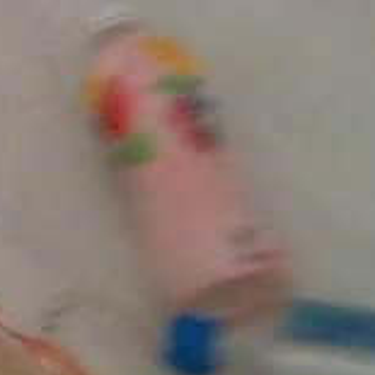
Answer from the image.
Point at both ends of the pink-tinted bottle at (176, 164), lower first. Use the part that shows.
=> (240, 321) and (115, 17)
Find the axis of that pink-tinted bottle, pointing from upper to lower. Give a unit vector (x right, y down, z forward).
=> x=0.31, y=0.83, z=-0.46
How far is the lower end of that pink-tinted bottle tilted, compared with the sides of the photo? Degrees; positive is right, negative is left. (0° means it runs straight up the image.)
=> 22
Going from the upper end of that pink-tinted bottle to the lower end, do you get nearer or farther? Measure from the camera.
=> nearer
